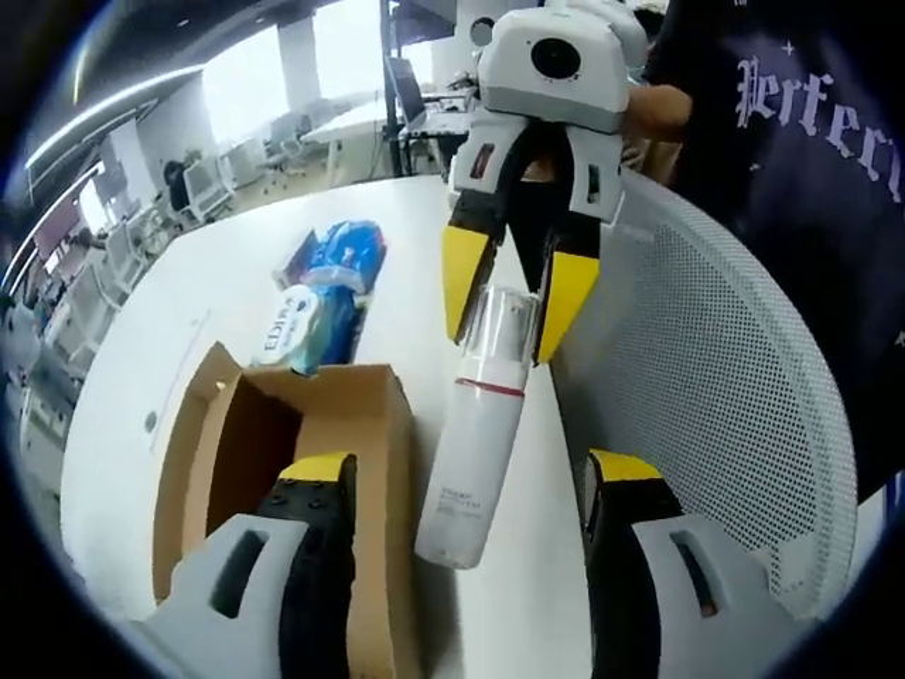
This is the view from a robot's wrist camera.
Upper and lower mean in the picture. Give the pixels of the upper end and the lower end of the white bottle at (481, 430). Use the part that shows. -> (510, 288) and (447, 568)
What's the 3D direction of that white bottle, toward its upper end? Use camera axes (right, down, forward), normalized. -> [0.22, -0.95, 0.20]
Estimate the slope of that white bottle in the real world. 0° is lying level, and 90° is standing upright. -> 25°
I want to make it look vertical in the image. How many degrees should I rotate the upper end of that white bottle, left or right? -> turn it 13° left
